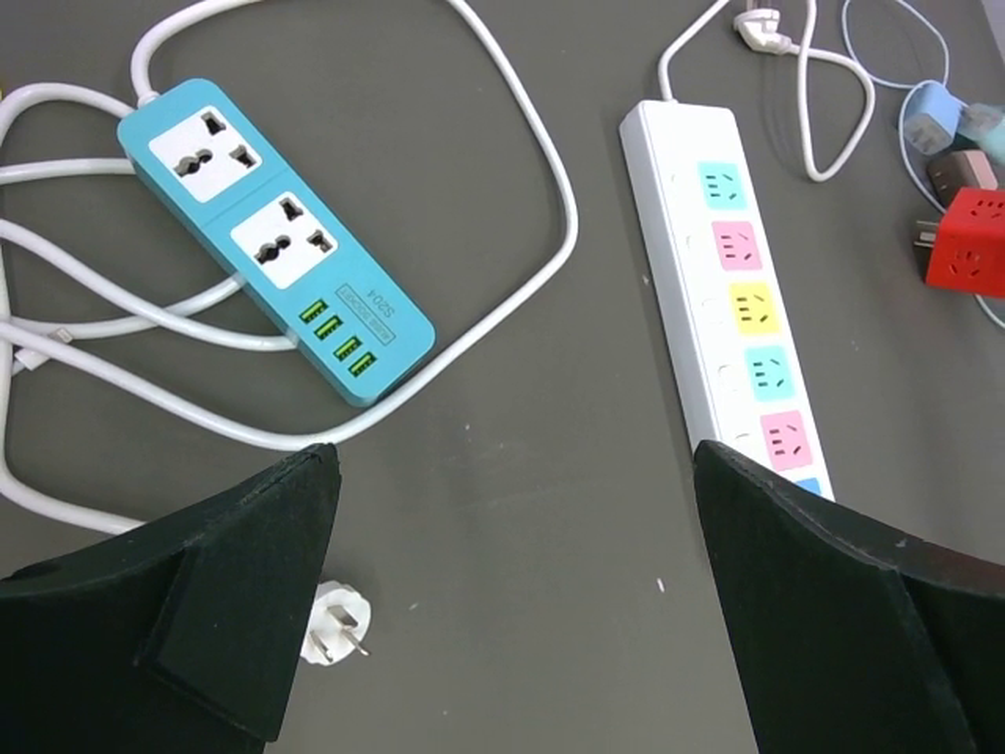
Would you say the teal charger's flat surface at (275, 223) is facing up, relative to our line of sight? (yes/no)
yes

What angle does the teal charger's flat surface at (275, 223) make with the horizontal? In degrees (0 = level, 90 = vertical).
7 deg

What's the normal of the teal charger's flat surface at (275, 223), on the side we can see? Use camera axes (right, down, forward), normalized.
[0.27, -0.14, -0.95]

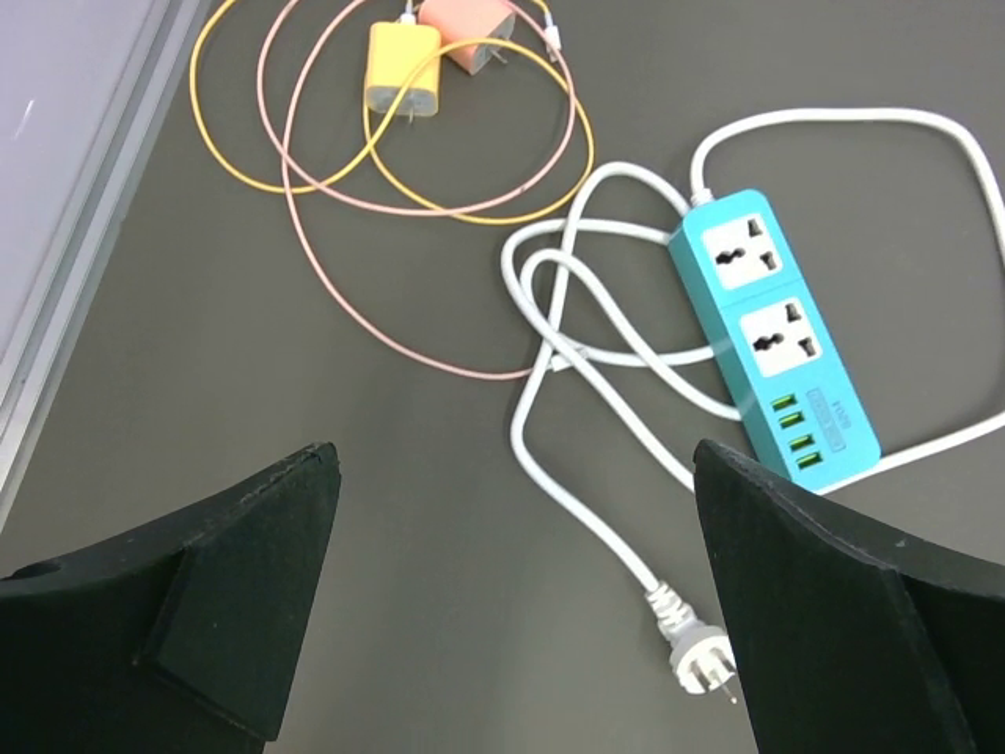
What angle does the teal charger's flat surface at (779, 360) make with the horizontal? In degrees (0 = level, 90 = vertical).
7 deg

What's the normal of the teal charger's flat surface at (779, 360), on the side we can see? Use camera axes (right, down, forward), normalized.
[-0.06, -0.15, -0.99]

